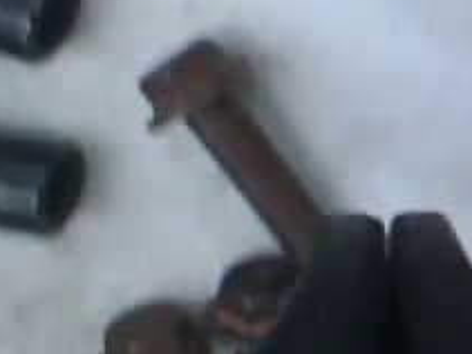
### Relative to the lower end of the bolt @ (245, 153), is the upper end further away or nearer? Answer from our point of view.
nearer

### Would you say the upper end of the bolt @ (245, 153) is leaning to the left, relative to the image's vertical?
yes

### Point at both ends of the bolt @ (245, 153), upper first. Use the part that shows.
(170, 57) and (321, 249)

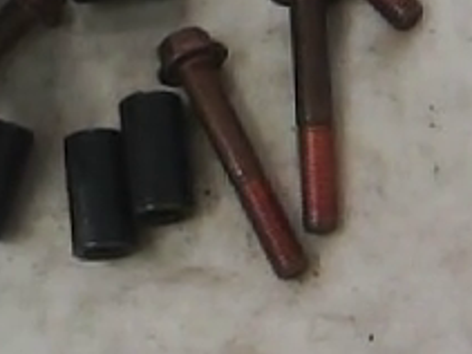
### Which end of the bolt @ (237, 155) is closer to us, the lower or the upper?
lower

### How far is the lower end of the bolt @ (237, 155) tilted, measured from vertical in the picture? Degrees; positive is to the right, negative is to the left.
26

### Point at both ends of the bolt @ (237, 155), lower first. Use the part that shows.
(296, 277) and (176, 32)

